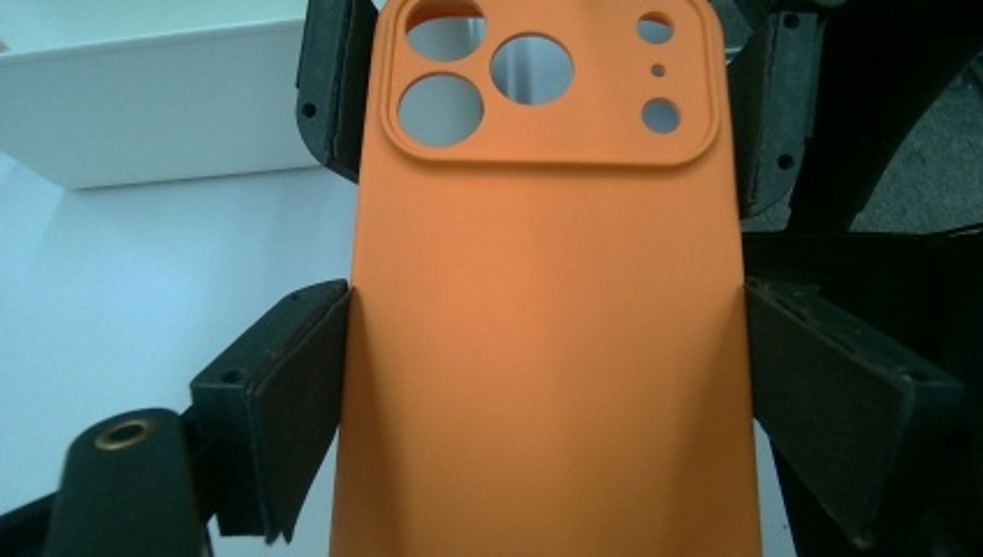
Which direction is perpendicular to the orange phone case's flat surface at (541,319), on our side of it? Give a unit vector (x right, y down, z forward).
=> x=-0.01, y=-0.21, z=-0.98
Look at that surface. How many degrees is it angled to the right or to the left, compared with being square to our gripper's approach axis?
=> 0 degrees.
